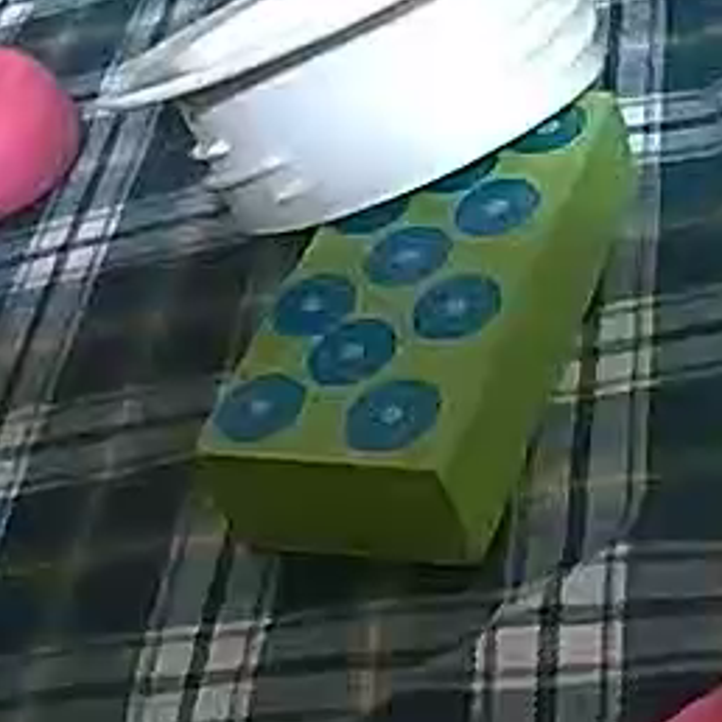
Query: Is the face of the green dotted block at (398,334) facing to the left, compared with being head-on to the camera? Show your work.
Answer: Normal (right, down, forward): (-0.31, -0.70, -0.64)
Result: yes
